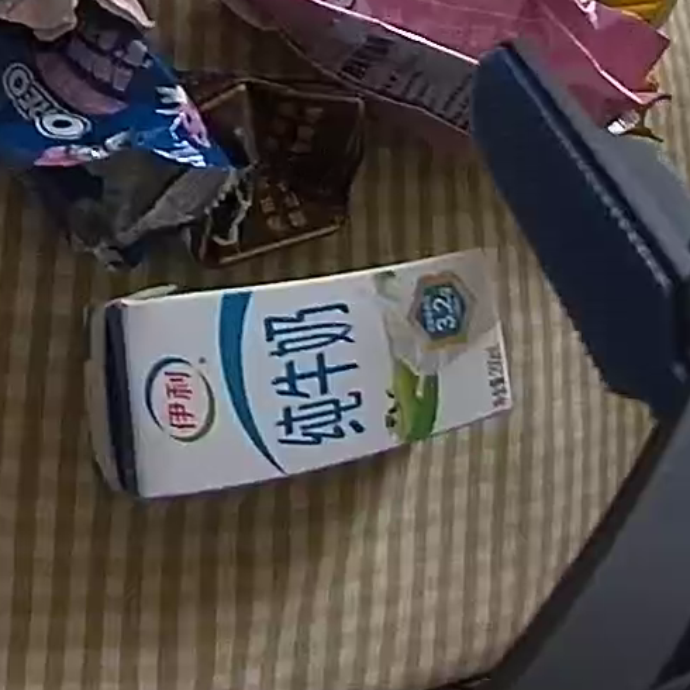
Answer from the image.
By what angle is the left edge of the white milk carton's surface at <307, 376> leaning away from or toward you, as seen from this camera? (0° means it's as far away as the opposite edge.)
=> 30 degrees toward
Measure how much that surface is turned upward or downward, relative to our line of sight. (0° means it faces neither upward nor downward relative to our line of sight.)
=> 0 degrees
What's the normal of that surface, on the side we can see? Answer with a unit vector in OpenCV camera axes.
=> x=0.53, y=-0.04, z=-0.85
